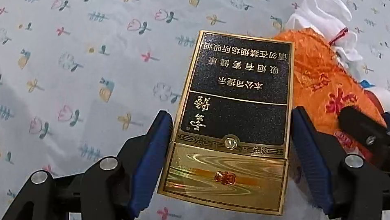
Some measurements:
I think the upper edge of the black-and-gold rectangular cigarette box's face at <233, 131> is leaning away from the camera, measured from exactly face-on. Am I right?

Yes

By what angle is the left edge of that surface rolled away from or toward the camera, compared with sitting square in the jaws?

Away by 2°

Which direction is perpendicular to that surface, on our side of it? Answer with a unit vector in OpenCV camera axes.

x=-0.14, y=-0.35, z=-0.93

